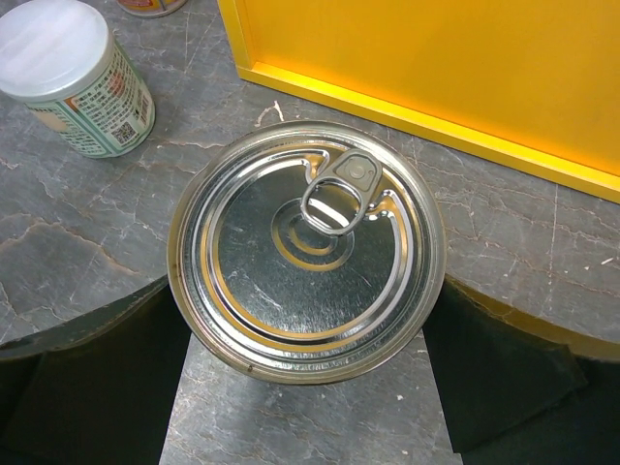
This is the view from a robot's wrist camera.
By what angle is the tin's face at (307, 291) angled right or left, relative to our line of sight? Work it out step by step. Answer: Normal (right, down, forward): [-0.06, -0.30, -0.95]
Result: left by 4 degrees
